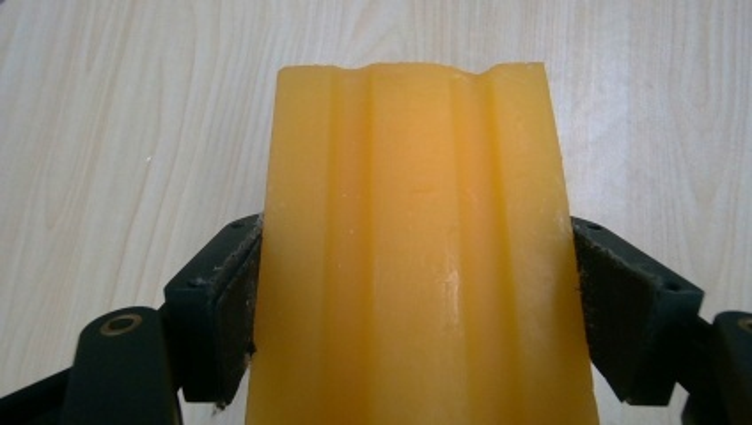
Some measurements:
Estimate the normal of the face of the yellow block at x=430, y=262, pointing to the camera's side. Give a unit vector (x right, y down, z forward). [-0.01, -0.22, -0.98]
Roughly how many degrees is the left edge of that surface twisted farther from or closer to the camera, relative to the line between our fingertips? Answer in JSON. {"direction": "farther", "degrees": 1}
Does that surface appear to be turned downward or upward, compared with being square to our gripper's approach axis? up
